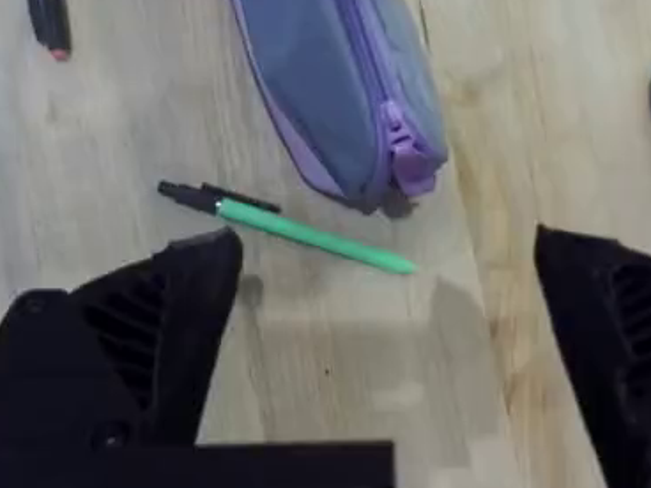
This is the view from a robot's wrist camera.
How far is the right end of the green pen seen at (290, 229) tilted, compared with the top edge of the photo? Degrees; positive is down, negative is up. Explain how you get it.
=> Ends: right (414, 271); left (159, 184)
Result: 19
